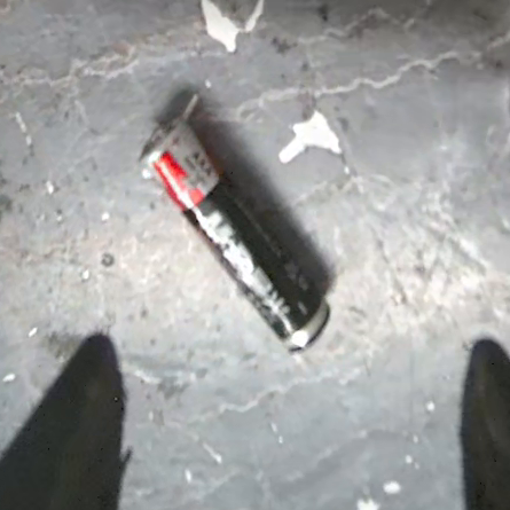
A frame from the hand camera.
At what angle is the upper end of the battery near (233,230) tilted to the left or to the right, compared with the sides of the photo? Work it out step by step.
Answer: Ends: upper (155,129); lower (316,337)
Result: 38° to the left
